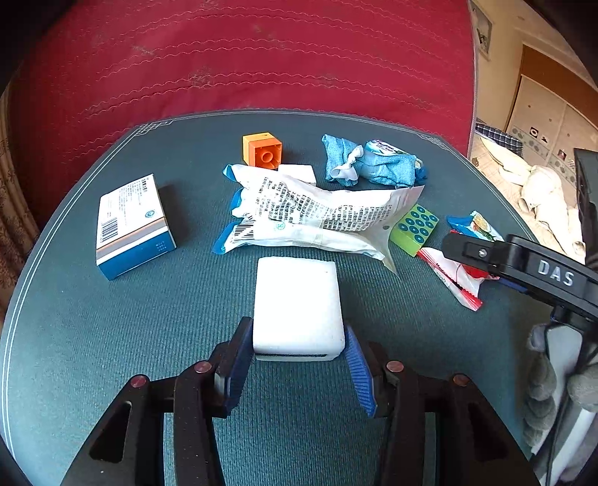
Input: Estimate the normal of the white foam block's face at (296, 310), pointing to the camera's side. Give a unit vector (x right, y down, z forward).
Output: [0.09, -0.65, -0.76]
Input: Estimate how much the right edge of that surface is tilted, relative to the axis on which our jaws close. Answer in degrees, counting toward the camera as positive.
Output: -5
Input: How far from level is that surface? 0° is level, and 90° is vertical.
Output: 3 deg.
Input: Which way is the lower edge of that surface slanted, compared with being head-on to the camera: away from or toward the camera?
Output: Toward.
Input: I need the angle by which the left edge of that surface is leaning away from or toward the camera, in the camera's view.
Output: Toward by 5 deg.
